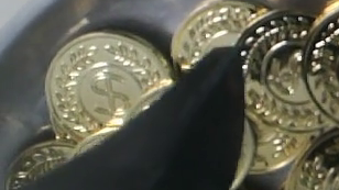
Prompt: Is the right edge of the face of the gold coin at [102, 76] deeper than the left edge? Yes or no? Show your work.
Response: Normal (right, down, forward): (-0.28, 0.42, -0.86)
Result: No.

